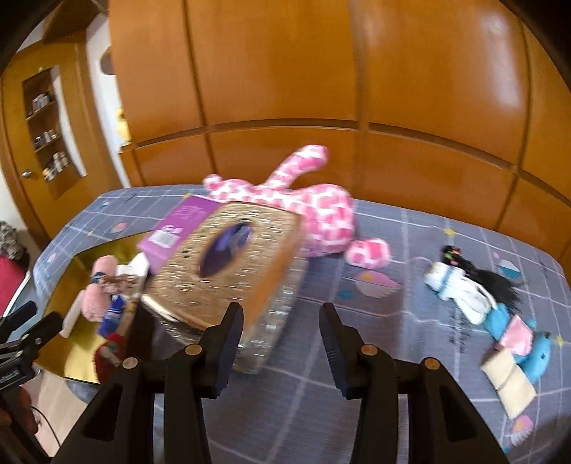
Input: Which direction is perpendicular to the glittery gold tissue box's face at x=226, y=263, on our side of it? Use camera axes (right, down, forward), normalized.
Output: x=-0.02, y=-0.76, z=-0.65
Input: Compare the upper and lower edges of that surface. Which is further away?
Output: The upper edge.
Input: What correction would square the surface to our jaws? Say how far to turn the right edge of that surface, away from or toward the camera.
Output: Turn it 2 degrees away from the camera.
